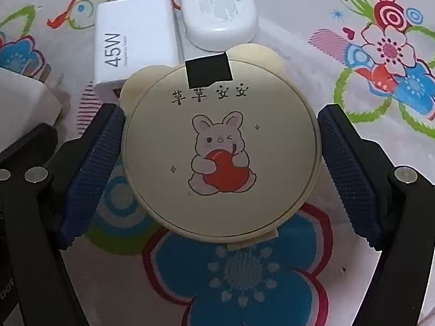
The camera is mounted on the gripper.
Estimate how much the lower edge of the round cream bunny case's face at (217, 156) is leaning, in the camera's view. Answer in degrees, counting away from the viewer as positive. -14
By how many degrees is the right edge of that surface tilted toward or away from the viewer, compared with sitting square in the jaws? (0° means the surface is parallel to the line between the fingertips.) 4° toward
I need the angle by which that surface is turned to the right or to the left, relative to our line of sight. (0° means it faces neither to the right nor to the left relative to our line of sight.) 4° left
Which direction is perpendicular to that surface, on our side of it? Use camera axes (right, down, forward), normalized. [-0.08, -0.22, -0.97]
